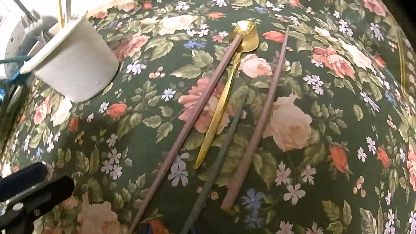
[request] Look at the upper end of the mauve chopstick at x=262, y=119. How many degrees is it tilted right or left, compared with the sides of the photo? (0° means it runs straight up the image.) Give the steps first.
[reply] Ends: upper x=288, y=27; lower x=223, y=209
Result: Right by 20 degrees
